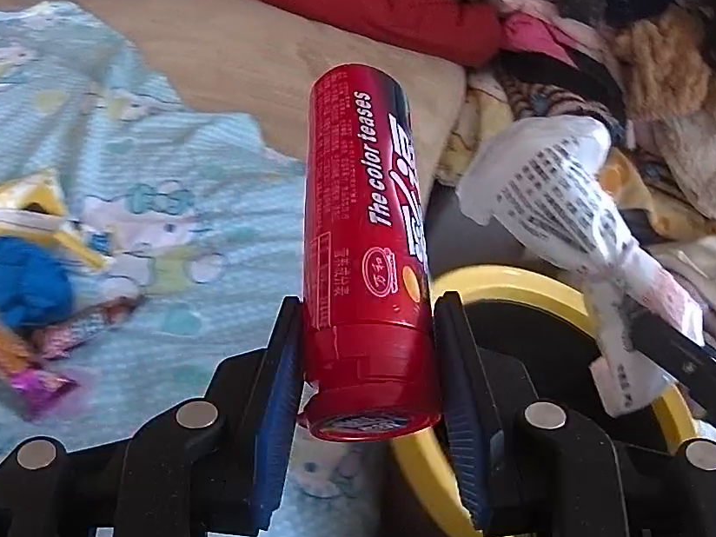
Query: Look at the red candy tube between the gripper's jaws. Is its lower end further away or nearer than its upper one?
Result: Nearer.
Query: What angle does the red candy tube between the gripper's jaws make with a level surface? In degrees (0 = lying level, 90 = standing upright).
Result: 19°.
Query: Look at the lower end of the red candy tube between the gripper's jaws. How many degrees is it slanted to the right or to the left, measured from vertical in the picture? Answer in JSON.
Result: {"direction": "right", "degrees": 3}
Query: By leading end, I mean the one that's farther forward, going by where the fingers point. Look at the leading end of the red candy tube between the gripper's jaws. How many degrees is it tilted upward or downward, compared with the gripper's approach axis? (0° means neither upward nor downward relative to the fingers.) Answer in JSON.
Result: {"direction": "up", "degrees": 42}
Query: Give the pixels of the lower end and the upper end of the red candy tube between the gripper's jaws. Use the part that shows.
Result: <374, 442> and <356, 64>
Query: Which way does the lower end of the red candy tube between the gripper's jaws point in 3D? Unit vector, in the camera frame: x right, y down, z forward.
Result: (0.04, 0.91, -0.40)
